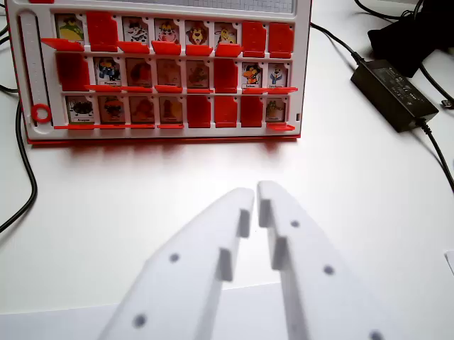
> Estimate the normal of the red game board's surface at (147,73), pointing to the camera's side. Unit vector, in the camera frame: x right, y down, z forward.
(0.17, 0.32, -0.93)
